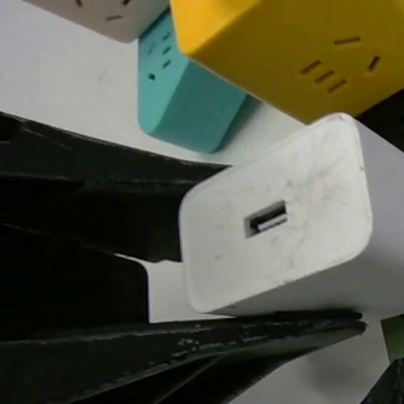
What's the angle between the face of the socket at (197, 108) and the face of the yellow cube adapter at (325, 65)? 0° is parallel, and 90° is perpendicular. 24°.
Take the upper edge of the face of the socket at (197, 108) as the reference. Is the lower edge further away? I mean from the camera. Yes.
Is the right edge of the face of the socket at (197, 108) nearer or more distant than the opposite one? More distant.
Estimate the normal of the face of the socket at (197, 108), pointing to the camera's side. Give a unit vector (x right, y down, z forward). x=0.18, y=0.62, z=-0.76
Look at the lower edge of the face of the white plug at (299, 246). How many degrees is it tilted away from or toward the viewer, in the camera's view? 12° toward.
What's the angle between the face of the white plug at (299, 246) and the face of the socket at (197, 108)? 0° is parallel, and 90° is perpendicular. 78°.
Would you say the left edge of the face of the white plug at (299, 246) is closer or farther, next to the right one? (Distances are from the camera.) Farther.
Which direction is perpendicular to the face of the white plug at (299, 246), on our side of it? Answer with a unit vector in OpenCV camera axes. x=-0.75, y=-0.22, z=-0.62
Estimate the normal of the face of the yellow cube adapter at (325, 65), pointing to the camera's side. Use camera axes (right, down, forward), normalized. x=0.10, y=0.89, z=-0.45
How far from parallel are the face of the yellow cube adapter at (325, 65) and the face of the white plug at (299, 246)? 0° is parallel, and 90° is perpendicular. 89°.
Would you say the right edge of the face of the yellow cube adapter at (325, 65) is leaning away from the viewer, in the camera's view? Yes.
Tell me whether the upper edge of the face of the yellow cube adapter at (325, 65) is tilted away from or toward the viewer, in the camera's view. Toward.
